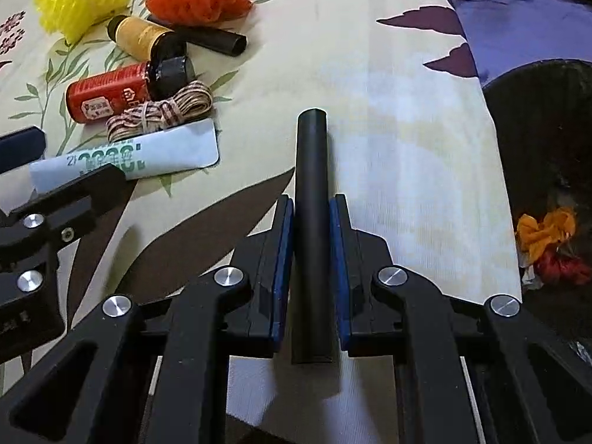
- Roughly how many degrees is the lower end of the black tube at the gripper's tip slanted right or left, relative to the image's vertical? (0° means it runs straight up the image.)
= 1 degree left
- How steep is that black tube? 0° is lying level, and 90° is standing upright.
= 1 degree
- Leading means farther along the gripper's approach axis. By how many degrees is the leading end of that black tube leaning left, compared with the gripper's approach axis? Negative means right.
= 0
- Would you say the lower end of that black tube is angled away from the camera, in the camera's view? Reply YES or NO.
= NO
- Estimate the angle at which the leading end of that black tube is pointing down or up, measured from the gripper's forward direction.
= 34 degrees up
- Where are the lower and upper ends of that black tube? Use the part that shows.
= column 310, row 363 and column 313, row 109
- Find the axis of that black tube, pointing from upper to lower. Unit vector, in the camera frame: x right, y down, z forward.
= (-0.03, 0.91, -0.42)
